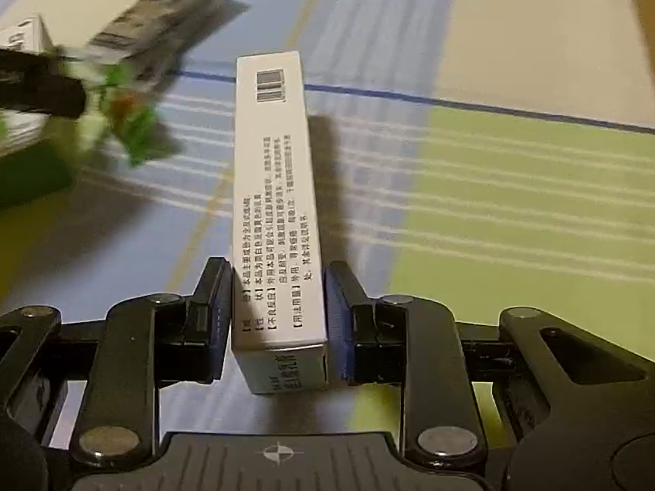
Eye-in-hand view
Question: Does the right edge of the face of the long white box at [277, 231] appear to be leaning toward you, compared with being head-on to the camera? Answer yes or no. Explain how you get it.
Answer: Normal (right, down, forward): [-0.09, -0.56, -0.83]
Result: yes

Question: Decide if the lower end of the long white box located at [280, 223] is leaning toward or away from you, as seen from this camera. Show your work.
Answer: Ends: lower [280, 394]; upper [280, 52]
Axis, upper to lower (right, down, forward): [0.05, 0.82, -0.56]
Result: toward

